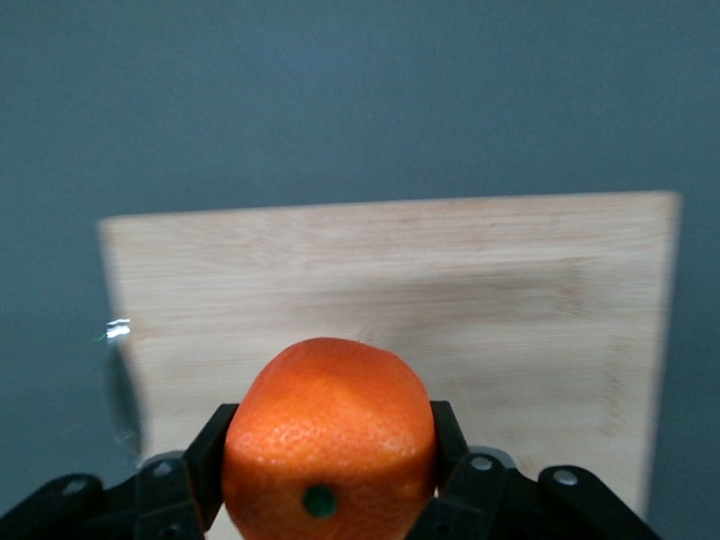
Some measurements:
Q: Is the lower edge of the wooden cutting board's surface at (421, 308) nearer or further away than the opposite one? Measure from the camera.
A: further away
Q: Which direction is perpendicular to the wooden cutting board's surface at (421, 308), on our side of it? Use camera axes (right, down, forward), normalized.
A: x=-0.02, y=0.21, z=-0.98
